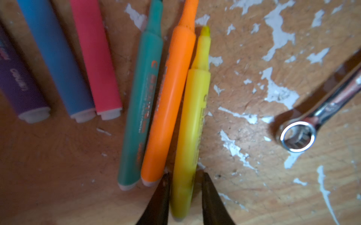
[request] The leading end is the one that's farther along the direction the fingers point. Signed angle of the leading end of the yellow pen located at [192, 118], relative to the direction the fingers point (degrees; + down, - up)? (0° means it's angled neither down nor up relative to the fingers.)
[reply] -67
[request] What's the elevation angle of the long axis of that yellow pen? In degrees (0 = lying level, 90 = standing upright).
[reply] 3 degrees
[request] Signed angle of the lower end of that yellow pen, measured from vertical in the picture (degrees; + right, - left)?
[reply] -9
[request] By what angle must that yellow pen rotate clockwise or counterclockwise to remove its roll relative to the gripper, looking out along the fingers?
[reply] turn it counterclockwise by 10 degrees
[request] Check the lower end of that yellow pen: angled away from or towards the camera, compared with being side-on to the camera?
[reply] away
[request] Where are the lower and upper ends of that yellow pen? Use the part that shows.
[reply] [177, 220] and [207, 26]
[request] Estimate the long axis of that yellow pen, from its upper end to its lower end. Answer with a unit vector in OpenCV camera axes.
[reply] x=-0.15, y=0.98, z=0.09
